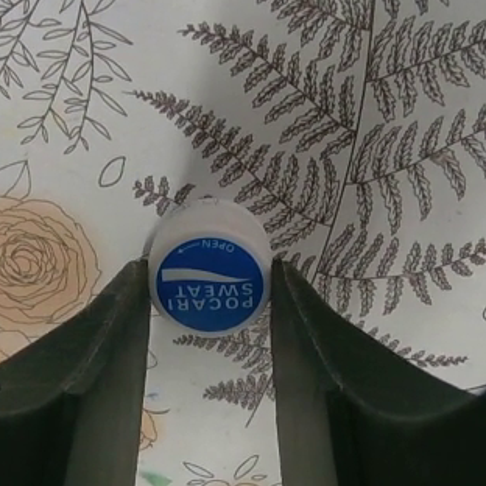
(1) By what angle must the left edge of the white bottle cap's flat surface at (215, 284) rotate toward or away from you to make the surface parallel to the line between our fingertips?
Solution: turn it 1 degree away from me
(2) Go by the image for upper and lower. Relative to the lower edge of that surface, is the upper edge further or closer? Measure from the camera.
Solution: closer
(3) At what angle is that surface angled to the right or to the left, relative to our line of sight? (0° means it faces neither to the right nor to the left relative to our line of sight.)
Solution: 0 degrees
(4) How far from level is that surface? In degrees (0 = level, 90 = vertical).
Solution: 3 degrees
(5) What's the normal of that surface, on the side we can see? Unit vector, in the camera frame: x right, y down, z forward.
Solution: (0.05, 0.40, -0.91)
